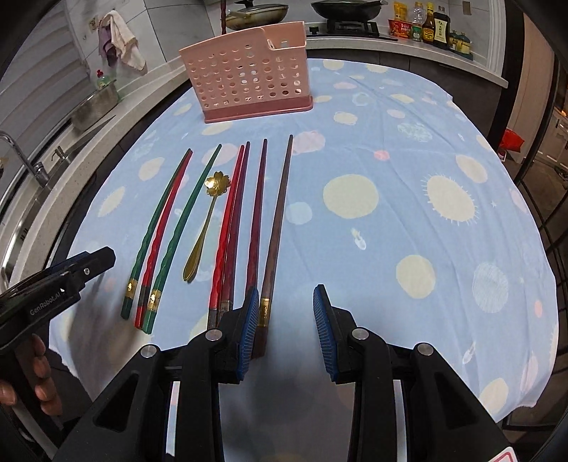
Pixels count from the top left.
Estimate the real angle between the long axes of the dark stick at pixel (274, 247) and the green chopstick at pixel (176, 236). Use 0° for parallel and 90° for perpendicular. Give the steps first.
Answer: Ends: lower (258, 359); upper (291, 134)
Axis, upper to lower (right, down, forward): x=-0.11, y=0.83, z=-0.55
Other ends: upper (221, 144); lower (146, 333)
Other axis, lower to upper: x=0.13, y=-0.83, z=0.54
Result: 1 degree
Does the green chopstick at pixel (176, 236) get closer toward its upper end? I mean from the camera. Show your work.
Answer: Ends: upper (221, 144); lower (146, 333)
Axis, lower to upper (right, down, forward): x=0.13, y=-0.83, z=0.54
Result: no
